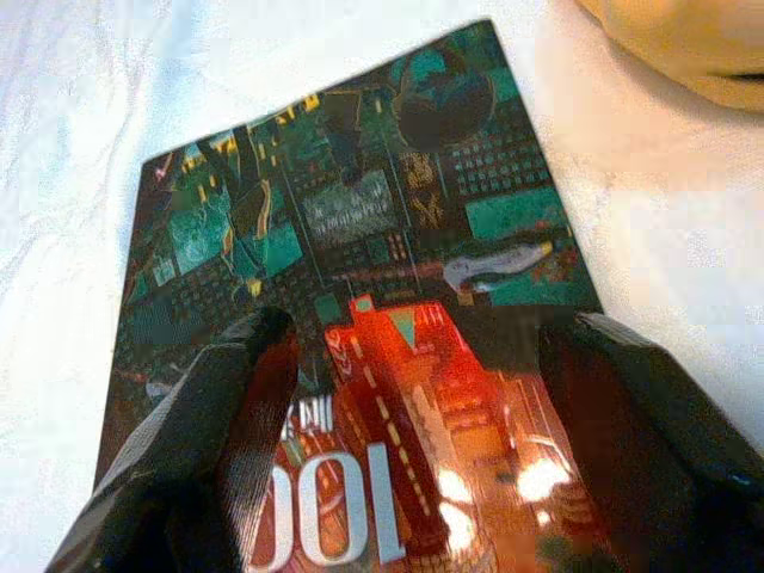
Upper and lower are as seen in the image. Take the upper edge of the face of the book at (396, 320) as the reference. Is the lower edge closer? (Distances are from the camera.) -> yes
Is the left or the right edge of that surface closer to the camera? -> right
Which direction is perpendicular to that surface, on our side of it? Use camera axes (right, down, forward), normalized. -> (-0.36, -0.37, -0.86)
